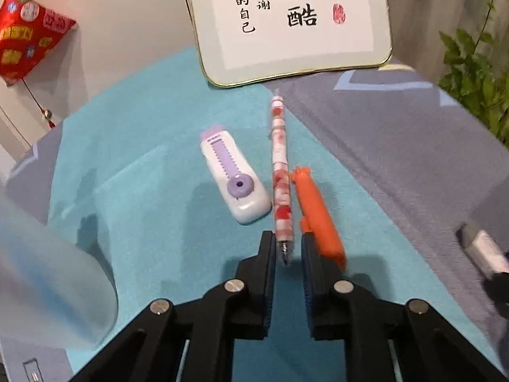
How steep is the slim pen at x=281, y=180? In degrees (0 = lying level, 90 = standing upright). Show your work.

Ends: lower x=287, y=264; upper x=275, y=95
Axis, upper to lower (right, down, forward): x=0.00, y=0.86, z=-0.51
Up: x=-0.18, y=-0.51, z=-0.84
Result: 1°

